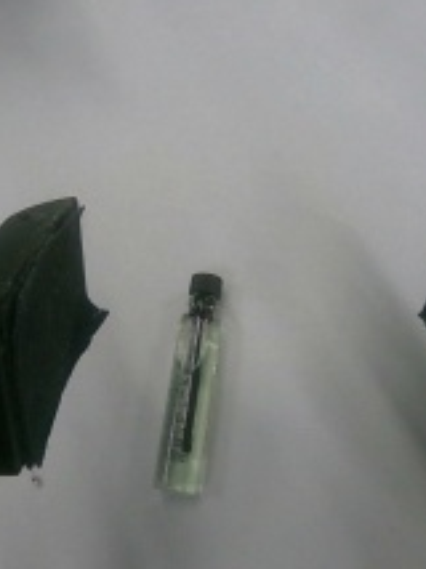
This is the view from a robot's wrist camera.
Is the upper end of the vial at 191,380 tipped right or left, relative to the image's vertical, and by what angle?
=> right by 8°
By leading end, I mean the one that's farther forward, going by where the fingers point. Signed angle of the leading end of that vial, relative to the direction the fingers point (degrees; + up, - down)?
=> 54
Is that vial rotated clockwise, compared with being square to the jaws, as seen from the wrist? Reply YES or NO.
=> YES
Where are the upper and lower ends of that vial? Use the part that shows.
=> 206,273 and 176,495
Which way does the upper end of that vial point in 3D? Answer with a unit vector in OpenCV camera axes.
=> [0.12, -0.96, 0.25]
